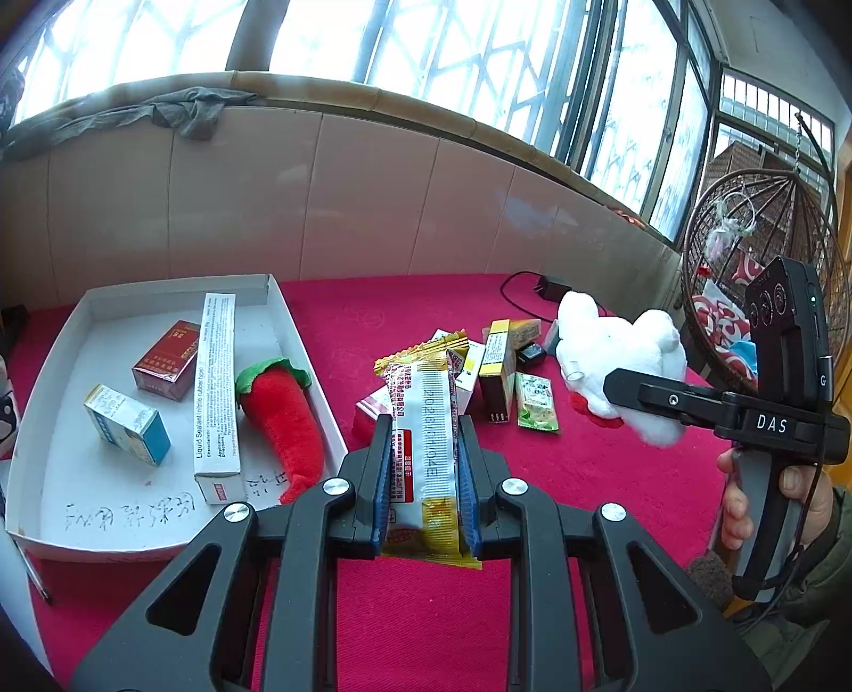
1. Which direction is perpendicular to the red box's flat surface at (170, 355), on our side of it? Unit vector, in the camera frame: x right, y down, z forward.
[0.27, -0.81, -0.51]
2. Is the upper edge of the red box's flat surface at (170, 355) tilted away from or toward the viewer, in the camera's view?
away
